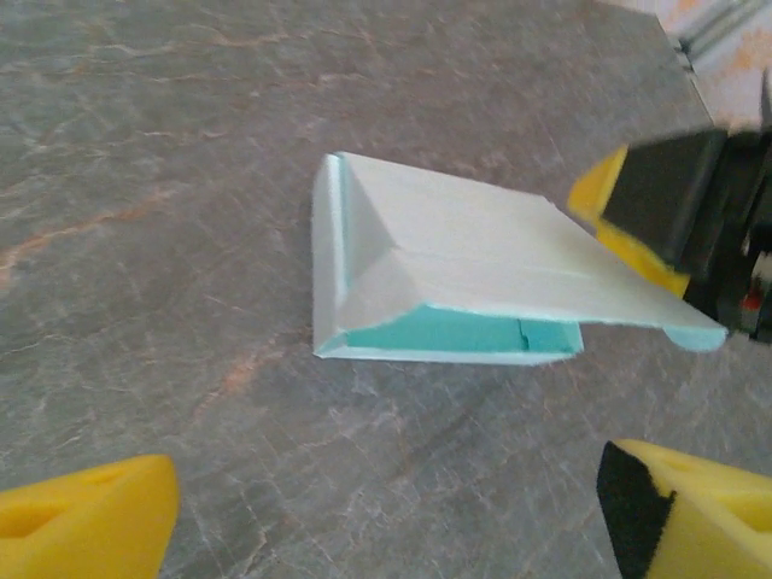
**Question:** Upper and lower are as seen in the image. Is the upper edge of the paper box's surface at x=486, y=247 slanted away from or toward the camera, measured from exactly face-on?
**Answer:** away

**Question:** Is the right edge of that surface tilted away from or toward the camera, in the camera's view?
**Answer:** away

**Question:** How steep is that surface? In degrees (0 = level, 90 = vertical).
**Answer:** 36 degrees

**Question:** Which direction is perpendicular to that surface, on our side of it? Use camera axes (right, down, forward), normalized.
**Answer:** (0.28, -0.83, -0.49)

